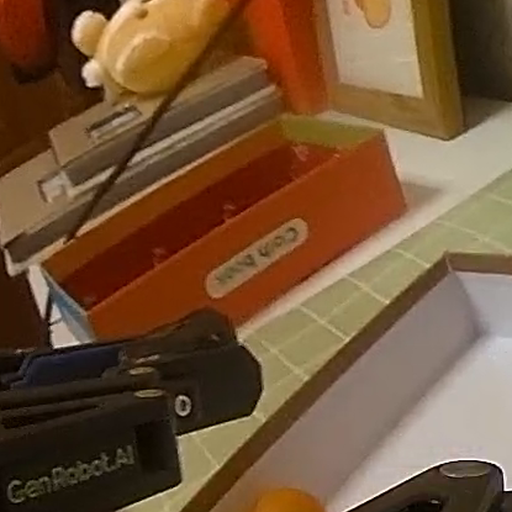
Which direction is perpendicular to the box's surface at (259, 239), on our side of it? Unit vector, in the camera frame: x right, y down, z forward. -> (0.39, 0.12, -0.91)
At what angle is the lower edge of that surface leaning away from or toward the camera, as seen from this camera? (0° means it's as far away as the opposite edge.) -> 7 deg away
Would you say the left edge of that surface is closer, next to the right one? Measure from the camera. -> yep
